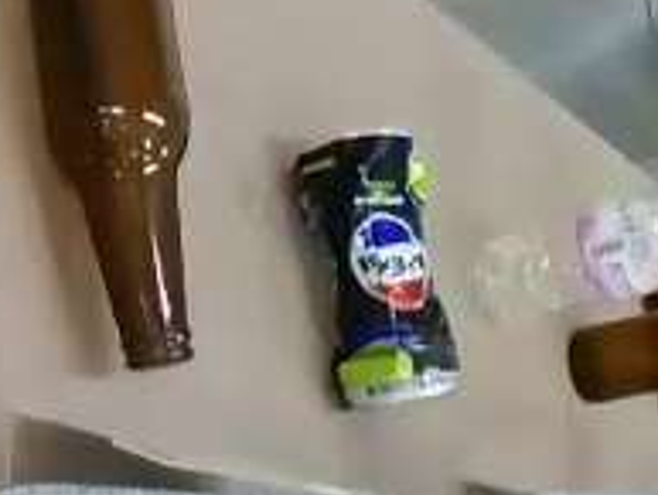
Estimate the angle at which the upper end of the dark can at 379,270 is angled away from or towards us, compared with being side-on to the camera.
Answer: 7° away
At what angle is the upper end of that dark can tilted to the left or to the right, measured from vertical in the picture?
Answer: 12° left
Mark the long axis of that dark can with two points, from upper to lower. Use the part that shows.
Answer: 350,137 and 407,402
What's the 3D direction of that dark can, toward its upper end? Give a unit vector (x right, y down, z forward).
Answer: x=-0.21, y=-0.97, z=0.15
